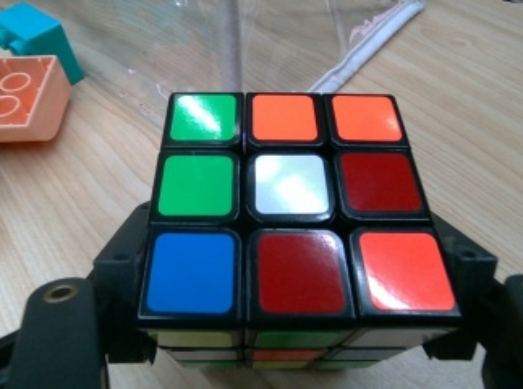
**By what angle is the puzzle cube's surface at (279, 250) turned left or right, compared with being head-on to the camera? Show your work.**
Normal (right, down, forward): x=0.01, y=-0.55, z=-0.84
Result: 3 deg right

